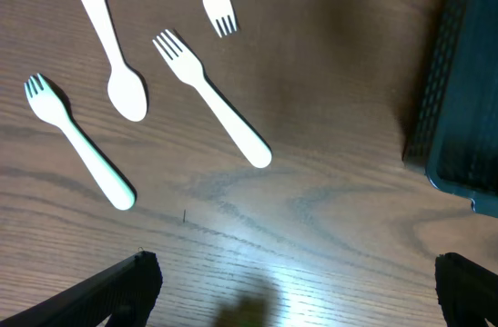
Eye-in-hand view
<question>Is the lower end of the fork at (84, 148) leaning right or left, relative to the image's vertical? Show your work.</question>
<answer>Ends: lower (131, 206); upper (26, 78)
Result: right</answer>
